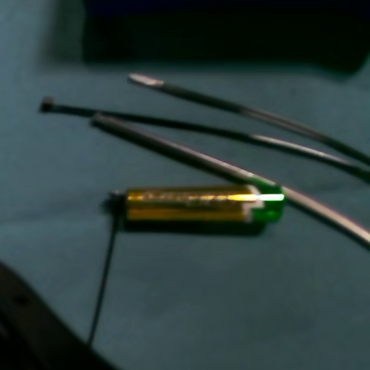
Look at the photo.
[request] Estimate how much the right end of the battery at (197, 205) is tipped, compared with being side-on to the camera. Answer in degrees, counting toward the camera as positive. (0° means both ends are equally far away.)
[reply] -8
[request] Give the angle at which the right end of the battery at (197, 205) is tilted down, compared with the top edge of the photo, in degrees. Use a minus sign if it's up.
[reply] -2
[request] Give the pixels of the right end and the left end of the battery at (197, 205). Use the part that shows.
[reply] (284, 202) and (123, 207)
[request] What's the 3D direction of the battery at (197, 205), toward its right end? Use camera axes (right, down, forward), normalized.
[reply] [0.99, -0.01, 0.12]
